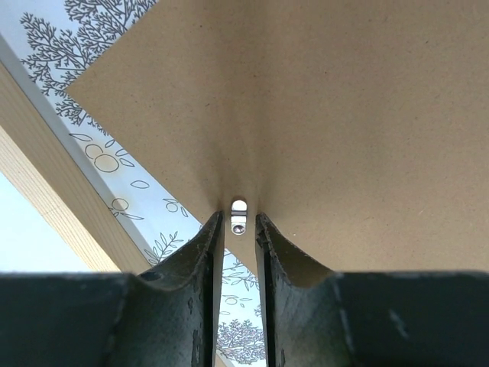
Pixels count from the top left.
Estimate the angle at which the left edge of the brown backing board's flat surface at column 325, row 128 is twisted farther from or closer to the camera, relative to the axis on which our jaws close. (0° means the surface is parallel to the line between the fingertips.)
farther from the camera by 1°
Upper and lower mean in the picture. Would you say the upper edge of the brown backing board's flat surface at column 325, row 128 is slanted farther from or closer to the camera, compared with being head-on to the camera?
closer to the camera
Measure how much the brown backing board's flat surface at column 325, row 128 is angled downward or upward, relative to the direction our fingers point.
upward by 17°
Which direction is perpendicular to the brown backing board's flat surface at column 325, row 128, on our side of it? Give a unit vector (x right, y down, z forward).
(0.00, 0.55, -0.84)
